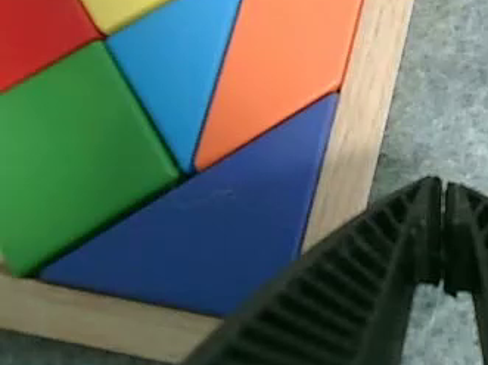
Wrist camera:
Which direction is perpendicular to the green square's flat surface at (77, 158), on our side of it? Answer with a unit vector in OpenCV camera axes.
x=-0.29, y=-0.09, z=-0.95
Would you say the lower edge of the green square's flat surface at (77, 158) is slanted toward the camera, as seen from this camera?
Yes
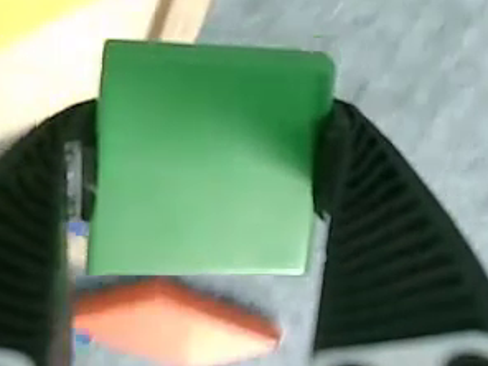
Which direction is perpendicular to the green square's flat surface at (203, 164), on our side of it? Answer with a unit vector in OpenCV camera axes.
x=0.10, y=0.37, z=-0.93
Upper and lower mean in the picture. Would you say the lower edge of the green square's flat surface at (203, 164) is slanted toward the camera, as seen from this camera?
No
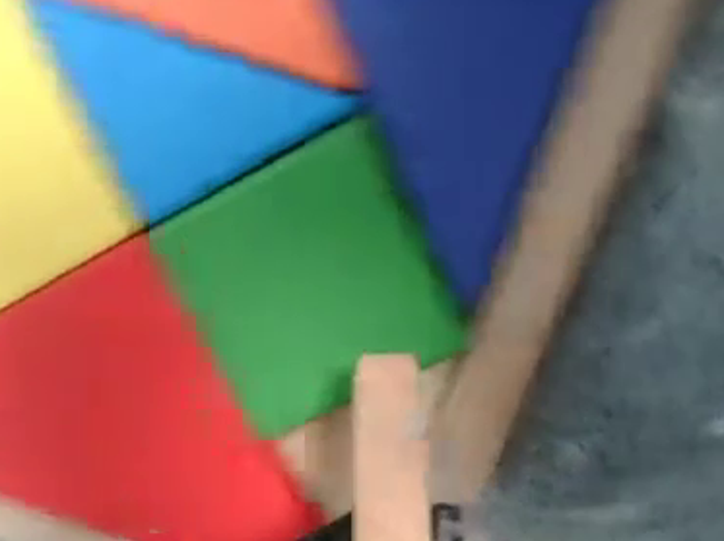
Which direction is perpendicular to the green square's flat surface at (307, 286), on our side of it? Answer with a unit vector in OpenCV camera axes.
x=-0.19, y=0.20, z=-0.96
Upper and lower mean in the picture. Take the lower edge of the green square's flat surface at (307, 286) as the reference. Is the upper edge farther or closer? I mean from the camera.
Closer
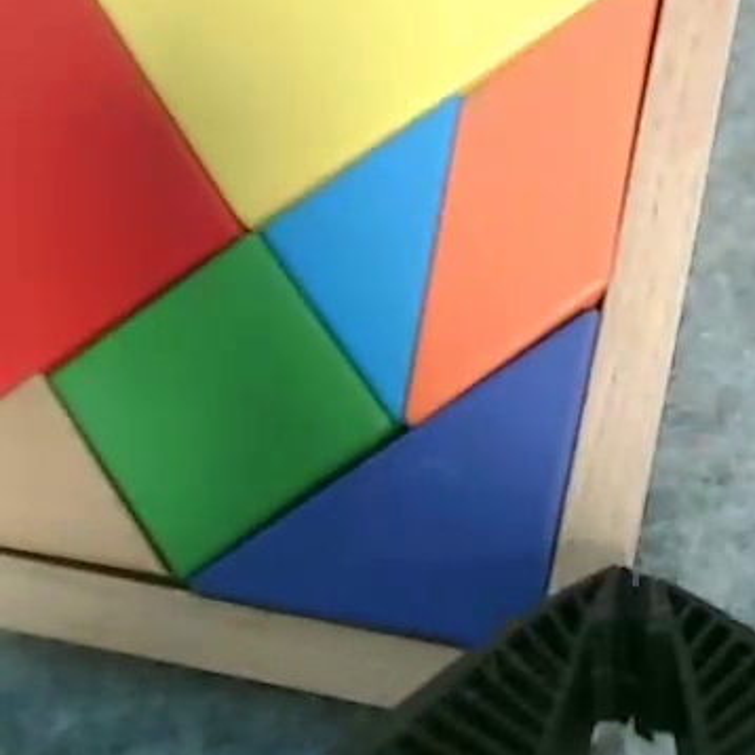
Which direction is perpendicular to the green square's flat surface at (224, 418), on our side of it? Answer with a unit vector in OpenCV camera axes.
x=-0.36, y=-0.17, z=-0.92
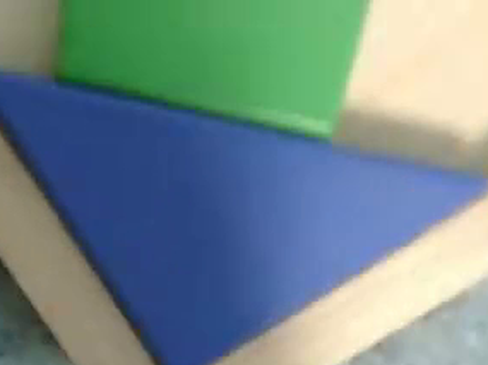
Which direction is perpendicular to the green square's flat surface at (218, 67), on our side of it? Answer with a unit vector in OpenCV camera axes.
x=0.16, y=0.14, z=-0.98
